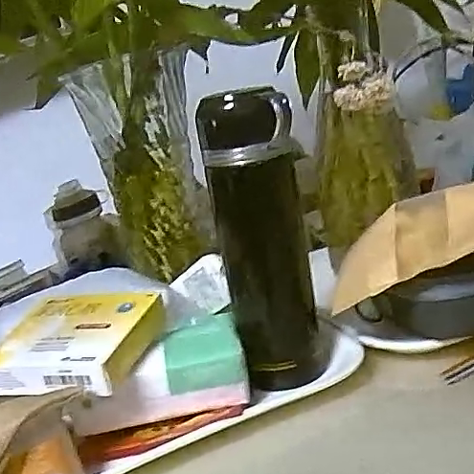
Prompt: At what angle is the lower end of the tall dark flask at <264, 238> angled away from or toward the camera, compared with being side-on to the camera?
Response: 15 deg away.

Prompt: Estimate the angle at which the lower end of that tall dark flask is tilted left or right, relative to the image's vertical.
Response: 9 deg right.

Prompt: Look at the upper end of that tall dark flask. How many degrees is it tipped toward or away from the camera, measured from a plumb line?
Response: 1 deg away.

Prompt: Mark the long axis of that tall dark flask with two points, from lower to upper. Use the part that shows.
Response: <289, 388> and <240, 90>

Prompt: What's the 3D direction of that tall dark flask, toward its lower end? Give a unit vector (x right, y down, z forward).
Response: (0.18, 0.95, 0.24)

